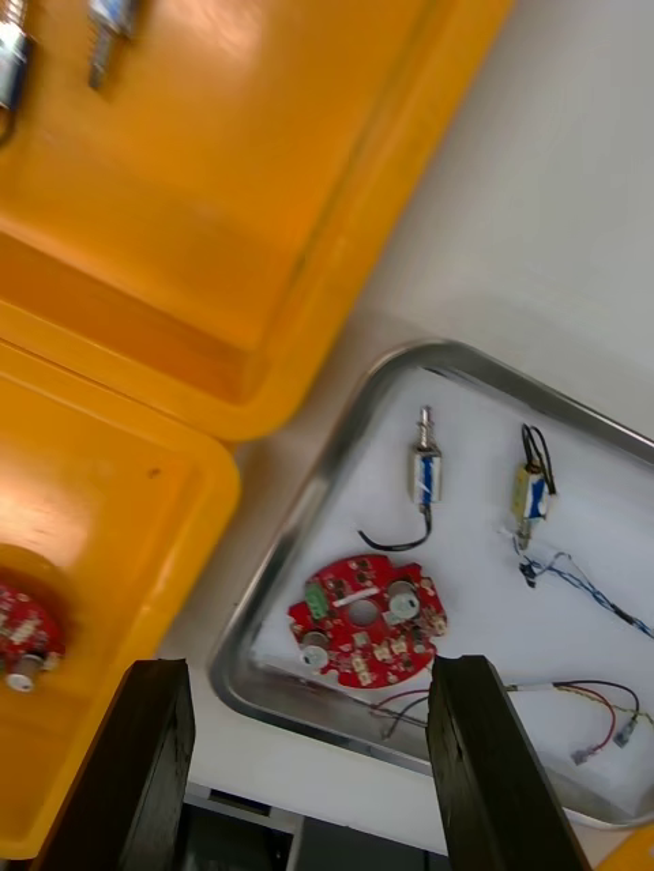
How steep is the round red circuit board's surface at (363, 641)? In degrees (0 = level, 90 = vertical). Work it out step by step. Normal (right, down, forward): [-0.03, 0.24, -0.97]
Up: [0.05, 0.38, -0.92]
Result: 10°
